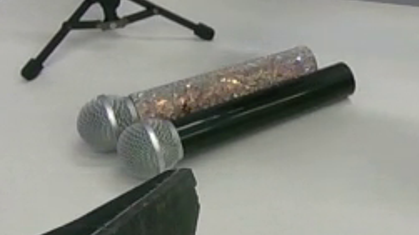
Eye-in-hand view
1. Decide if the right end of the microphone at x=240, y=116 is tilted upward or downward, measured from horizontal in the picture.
upward
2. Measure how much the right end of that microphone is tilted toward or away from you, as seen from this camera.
away from me by 24°
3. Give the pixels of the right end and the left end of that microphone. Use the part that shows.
x=353, y=76 and x=120, y=159
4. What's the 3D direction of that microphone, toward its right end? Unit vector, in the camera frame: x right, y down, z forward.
(0.88, -0.31, 0.35)
